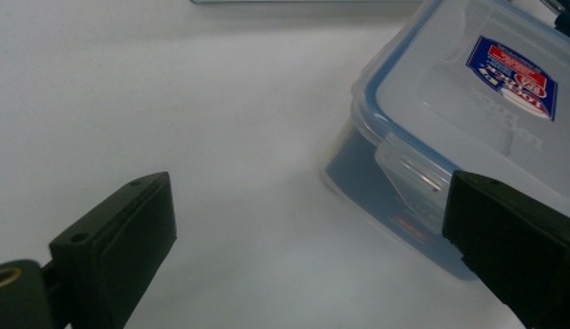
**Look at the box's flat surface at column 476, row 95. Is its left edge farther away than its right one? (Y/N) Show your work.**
Normal (right, down, forward): [0.26, -0.46, -0.85]
Result: N

